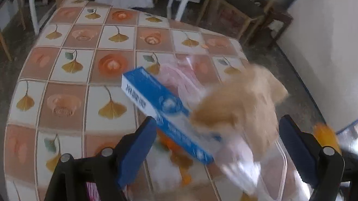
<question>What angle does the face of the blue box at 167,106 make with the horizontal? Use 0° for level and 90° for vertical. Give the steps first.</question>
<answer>Normal (right, down, forward): x=0.19, y=-0.66, z=-0.72
Up: x=0.23, y=-0.54, z=-0.81
Result: 9°</answer>
